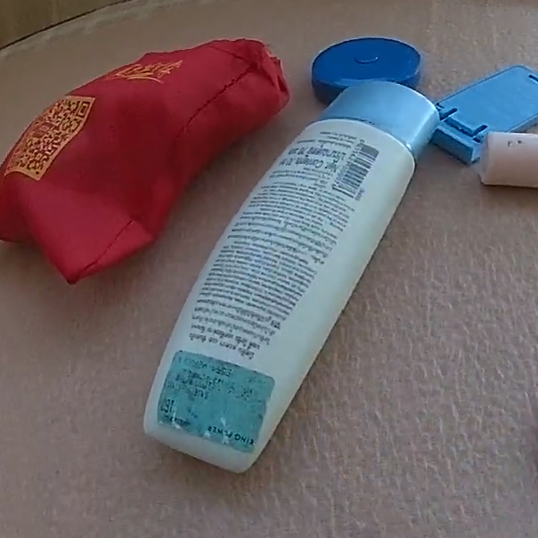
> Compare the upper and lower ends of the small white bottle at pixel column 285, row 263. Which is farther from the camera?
The upper end
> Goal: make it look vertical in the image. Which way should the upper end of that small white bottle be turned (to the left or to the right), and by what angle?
Turn it 30° to the left
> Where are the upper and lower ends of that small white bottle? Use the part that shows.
column 406, row 84 and column 194, row 458
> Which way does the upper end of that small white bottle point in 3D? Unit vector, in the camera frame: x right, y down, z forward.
(0.45, -0.78, 0.43)
